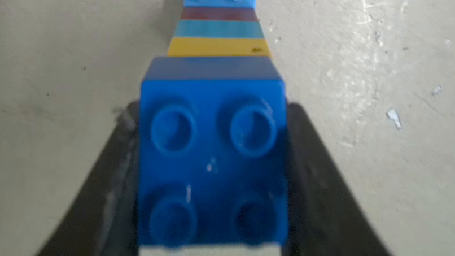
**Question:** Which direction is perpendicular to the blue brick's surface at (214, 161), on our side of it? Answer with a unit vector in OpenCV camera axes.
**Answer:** (0.08, 0.29, -0.96)

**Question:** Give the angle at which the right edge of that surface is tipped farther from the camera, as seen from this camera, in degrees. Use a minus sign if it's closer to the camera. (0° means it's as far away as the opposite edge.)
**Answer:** 3

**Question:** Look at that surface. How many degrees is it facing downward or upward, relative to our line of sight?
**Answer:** downward by 20 degrees

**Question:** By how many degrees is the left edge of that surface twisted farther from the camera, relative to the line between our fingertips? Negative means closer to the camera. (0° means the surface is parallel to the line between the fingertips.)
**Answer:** -4

